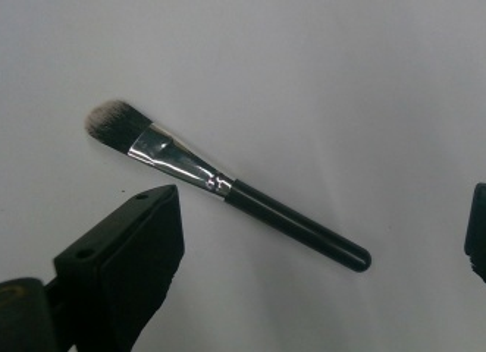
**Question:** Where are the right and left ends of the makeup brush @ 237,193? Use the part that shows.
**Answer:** 369,266 and 90,112

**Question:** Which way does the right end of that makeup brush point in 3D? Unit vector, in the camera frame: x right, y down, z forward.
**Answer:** [0.87, 0.49, -0.07]

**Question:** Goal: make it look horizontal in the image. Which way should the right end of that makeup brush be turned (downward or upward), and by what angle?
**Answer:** turn it 29 degrees up

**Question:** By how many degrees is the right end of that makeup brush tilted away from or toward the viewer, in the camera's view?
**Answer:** 4 degrees toward

